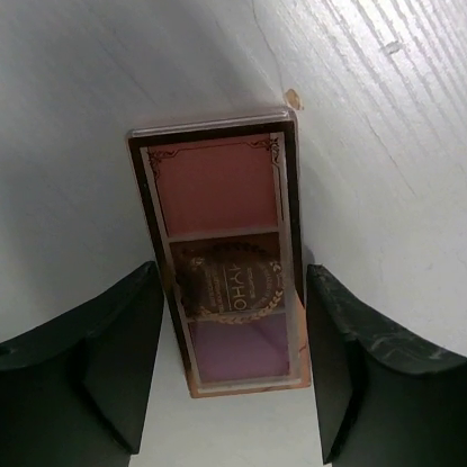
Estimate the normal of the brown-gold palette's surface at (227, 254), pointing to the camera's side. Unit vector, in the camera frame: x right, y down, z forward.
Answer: (0.01, 0.49, -0.87)
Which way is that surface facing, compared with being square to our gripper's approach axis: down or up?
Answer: up
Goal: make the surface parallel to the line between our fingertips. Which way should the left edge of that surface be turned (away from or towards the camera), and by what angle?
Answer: turn it 3 degrees away from the camera
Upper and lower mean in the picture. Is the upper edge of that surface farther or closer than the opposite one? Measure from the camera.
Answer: closer
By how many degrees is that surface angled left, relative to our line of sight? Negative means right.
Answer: 0
